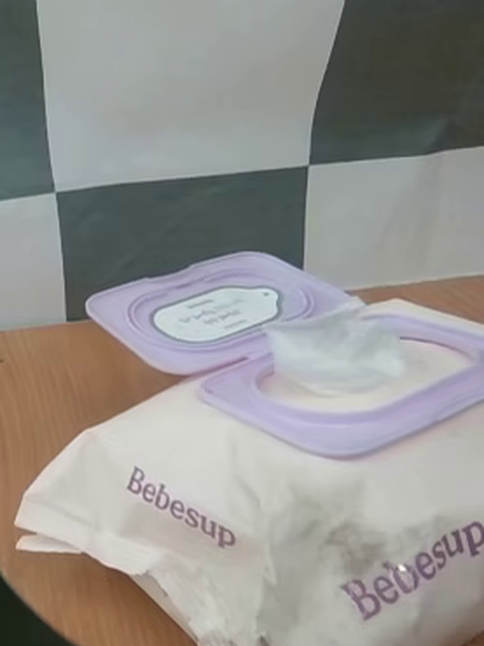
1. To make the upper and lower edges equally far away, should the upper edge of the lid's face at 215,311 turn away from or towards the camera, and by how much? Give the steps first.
Normal (right, down, forward): x=0.06, y=-0.85, z=-0.52
Result: Turn it 59° towards the camera.
